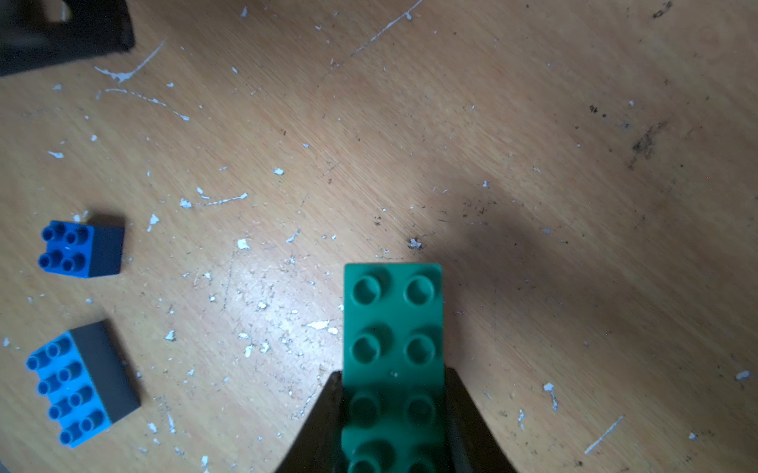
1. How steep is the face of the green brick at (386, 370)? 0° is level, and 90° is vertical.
9 deg
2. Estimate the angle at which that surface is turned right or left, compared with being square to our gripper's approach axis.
Left by 1 deg
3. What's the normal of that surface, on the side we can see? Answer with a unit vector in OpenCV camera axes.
(-0.03, -0.15, -0.99)
